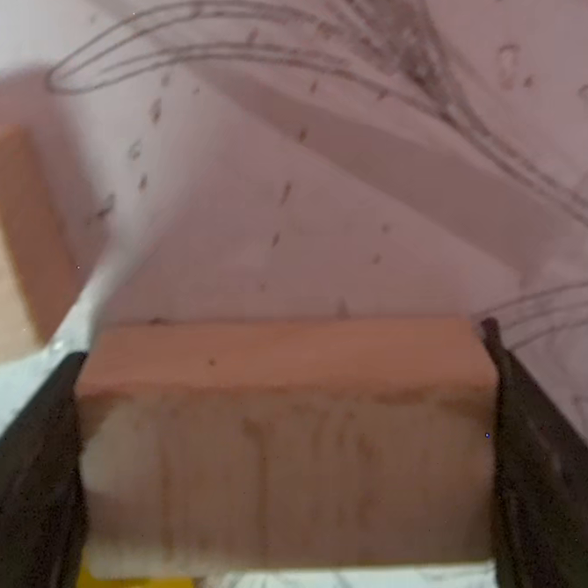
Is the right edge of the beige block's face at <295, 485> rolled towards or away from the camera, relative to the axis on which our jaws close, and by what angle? 1 degree away.
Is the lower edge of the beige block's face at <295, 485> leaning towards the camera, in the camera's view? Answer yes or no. No.
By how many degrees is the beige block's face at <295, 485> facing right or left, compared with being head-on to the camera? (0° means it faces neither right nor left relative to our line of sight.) 2 degrees right.
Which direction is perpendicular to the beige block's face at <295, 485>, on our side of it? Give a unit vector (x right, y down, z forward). (0.03, 0.46, -0.89)
